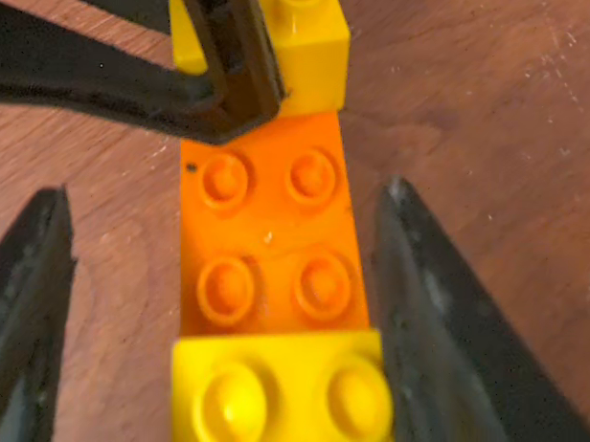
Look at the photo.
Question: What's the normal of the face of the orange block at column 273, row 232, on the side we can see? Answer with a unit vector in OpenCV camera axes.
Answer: (0.10, -0.29, -0.95)

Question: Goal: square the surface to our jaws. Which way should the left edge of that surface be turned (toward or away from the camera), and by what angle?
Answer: turn it away from the camera by 1°

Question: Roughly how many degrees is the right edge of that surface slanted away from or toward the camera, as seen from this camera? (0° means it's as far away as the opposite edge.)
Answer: away from the camera by 4°

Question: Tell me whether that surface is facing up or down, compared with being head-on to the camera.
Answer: up

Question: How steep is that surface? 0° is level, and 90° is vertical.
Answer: 2°

